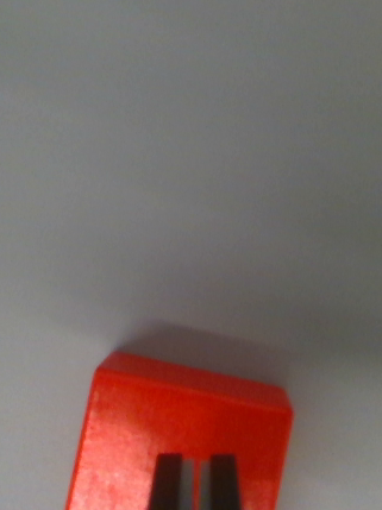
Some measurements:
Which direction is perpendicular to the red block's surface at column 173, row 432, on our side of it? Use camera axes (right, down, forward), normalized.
(-0.05, 0.05, -1.00)

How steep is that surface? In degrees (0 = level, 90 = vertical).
1°

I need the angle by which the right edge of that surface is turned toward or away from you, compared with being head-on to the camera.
4° toward

